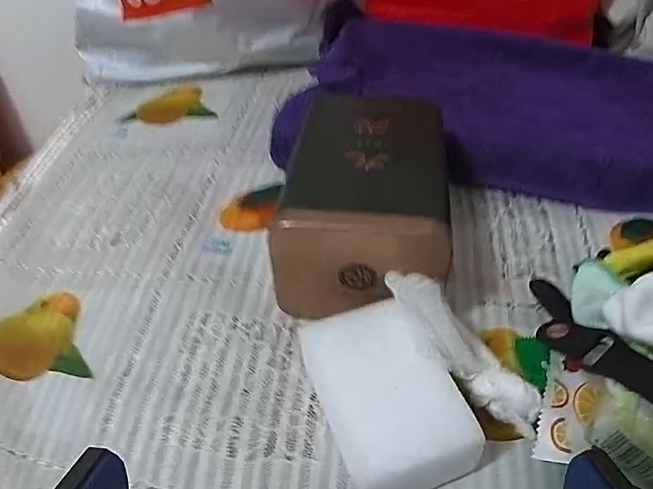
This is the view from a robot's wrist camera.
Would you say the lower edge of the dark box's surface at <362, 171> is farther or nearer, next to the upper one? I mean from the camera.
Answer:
Nearer
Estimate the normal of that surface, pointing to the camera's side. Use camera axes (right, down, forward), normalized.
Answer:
[-0.04, -0.71, -0.70]
